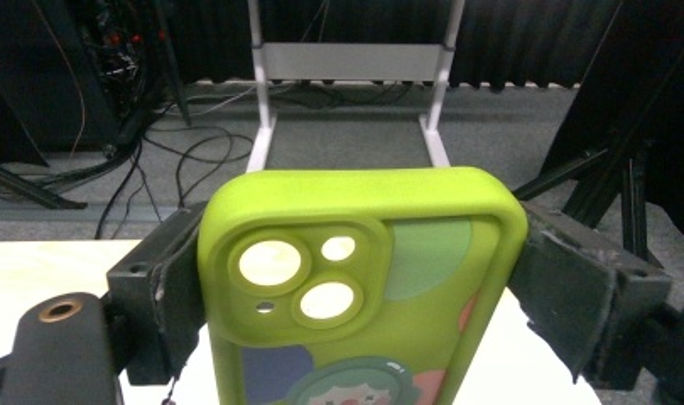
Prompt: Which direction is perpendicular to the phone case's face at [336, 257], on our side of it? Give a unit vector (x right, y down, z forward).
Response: x=0.19, y=0.45, z=-0.87

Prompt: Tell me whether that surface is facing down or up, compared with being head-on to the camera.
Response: down

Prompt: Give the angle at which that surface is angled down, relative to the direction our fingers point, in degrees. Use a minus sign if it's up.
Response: 9

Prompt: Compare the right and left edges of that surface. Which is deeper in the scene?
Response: right

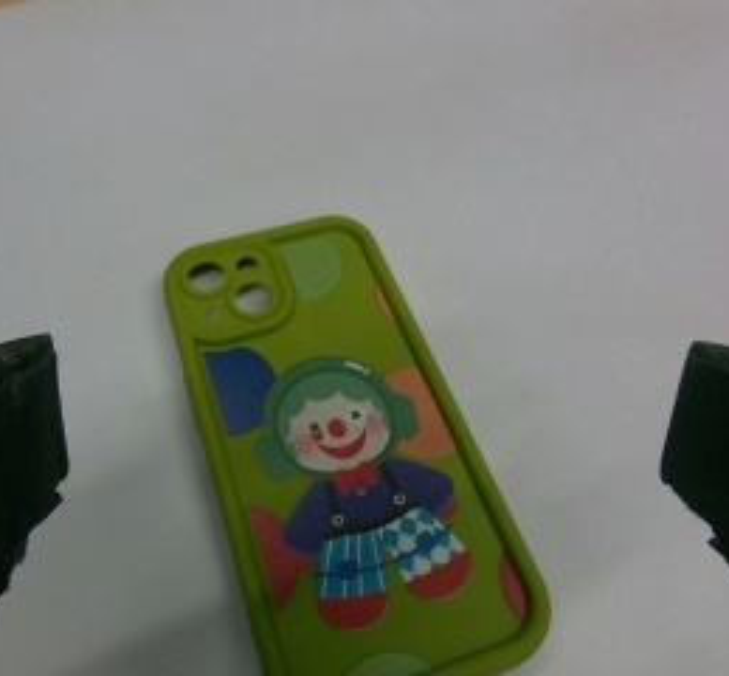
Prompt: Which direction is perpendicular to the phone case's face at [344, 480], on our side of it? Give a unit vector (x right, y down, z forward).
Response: x=0.10, y=-0.51, z=-0.86

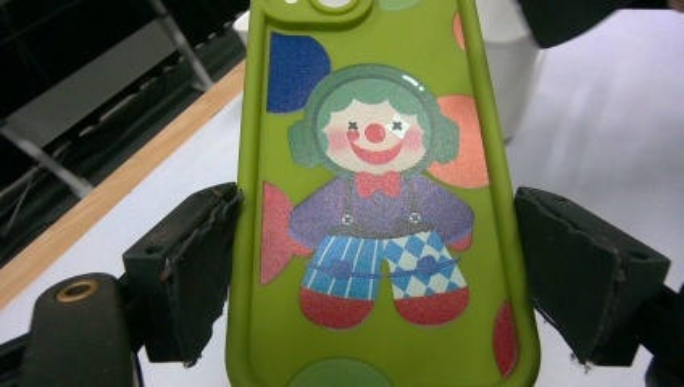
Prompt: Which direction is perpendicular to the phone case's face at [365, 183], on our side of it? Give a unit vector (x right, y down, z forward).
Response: x=0.03, y=-0.28, z=-0.96

